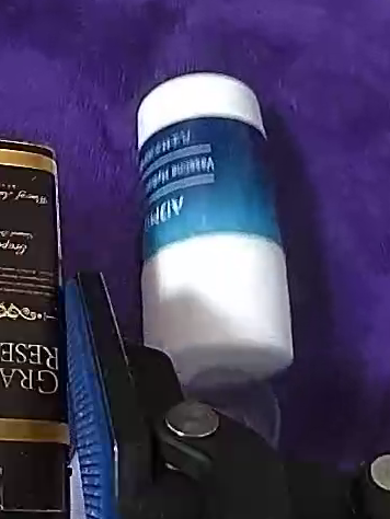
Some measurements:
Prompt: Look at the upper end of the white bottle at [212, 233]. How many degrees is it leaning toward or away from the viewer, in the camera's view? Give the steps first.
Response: Ends: upper [193, 75]; lower [222, 392]
Axis, lower to upper (right, down, forward): x=-0.08, y=-0.92, z=0.39
Result: 27° away from the viewer

